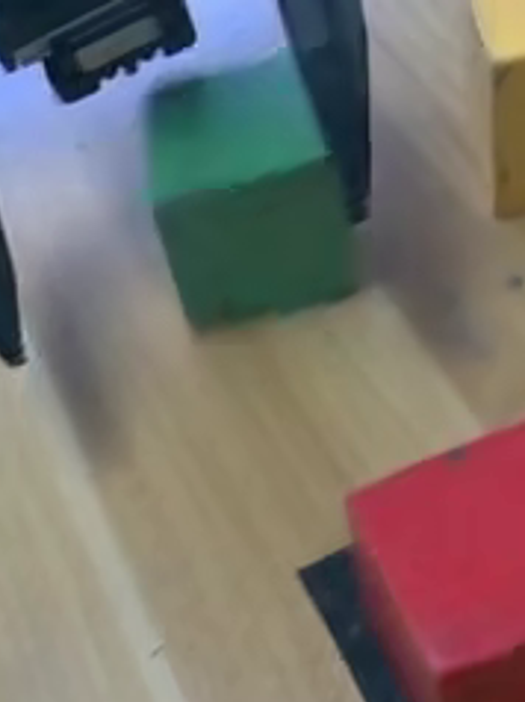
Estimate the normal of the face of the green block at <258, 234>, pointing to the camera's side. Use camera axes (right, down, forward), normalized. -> x=0.13, y=0.69, z=-0.71
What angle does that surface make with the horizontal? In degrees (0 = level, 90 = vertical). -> 89°.
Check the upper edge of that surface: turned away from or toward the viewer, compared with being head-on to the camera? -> Toward.
